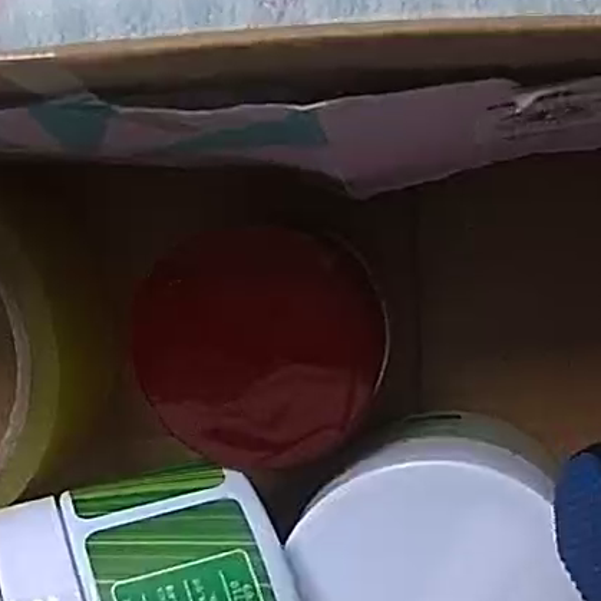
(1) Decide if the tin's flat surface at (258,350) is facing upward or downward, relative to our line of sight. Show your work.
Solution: Normal (right, down, forward): [-0.18, 0.09, -0.98]
Result: down
